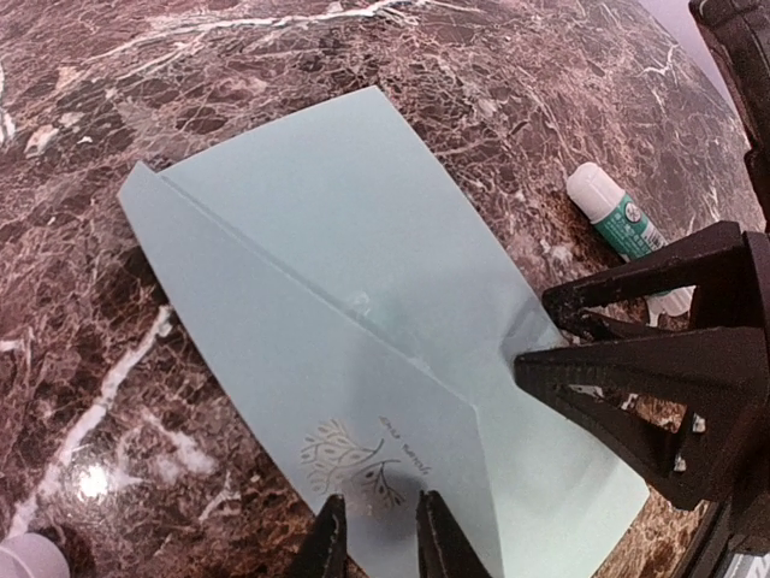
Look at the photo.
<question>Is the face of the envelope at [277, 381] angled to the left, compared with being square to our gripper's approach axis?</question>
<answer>nope</answer>
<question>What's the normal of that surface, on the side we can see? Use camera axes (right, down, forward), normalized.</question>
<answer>(0.30, -0.32, -0.90)</answer>
